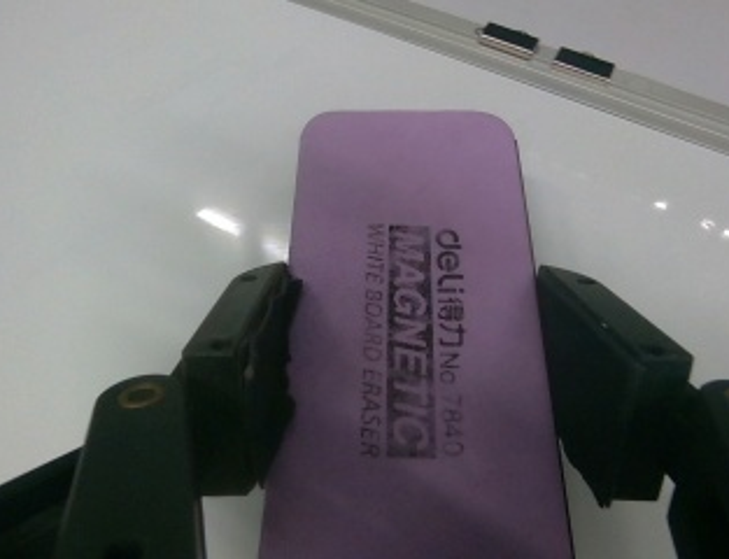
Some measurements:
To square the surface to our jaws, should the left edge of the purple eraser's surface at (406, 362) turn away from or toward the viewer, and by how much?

Turn it 1° toward the viewer

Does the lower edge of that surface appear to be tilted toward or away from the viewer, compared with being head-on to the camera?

Toward the viewer

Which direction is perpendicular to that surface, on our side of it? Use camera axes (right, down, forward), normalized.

[0.00, -0.41, -0.91]

